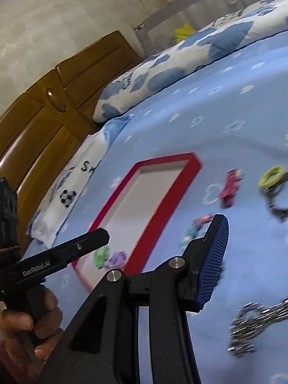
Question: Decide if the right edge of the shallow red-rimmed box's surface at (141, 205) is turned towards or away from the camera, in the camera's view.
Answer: Towards the camera

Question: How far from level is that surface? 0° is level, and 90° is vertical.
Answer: 1°

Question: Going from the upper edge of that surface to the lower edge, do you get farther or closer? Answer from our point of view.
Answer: Closer

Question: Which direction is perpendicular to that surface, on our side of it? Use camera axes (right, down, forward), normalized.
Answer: x=-0.67, y=-0.62, z=-0.41

